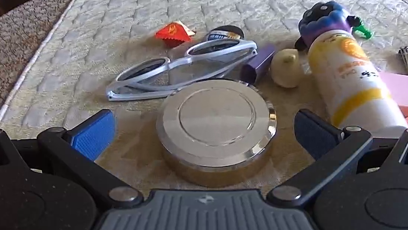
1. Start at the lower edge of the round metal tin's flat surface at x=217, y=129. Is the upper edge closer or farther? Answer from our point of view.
Farther
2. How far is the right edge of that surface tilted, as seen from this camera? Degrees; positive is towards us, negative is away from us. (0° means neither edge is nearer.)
0
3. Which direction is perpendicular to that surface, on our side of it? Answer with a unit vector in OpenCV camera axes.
[-0.04, -0.65, -0.76]
